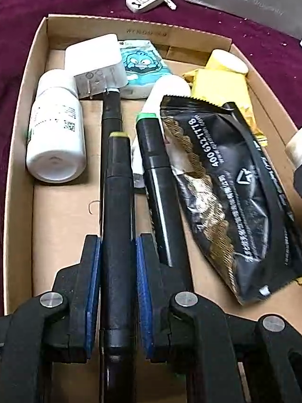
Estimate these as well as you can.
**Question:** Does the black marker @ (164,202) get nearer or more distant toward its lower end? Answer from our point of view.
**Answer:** nearer

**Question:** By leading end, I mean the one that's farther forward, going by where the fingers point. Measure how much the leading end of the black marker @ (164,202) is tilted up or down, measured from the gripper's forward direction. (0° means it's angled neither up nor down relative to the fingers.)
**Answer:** up by 46°

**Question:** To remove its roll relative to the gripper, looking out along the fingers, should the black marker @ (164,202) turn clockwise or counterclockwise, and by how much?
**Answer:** turn it clockwise by 11°

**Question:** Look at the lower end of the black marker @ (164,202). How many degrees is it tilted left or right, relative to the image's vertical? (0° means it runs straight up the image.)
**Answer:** right by 12°

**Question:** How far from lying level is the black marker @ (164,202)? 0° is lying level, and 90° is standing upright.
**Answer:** 7°

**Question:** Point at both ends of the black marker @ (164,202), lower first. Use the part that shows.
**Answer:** (182,292) and (143,112)

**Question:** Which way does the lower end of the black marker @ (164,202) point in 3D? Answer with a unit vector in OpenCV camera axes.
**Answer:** x=0.19, y=0.92, z=-0.35

